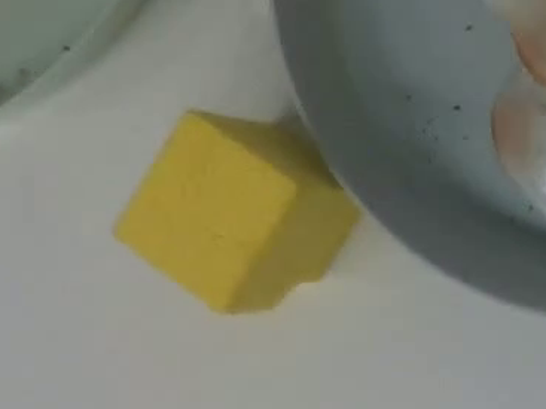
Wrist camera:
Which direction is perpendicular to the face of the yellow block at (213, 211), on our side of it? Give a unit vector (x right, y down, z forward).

x=-0.50, y=-0.04, z=-0.86

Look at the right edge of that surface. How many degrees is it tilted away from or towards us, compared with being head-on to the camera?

towards by 32°

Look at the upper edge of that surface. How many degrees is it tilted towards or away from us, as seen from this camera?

away by 3°

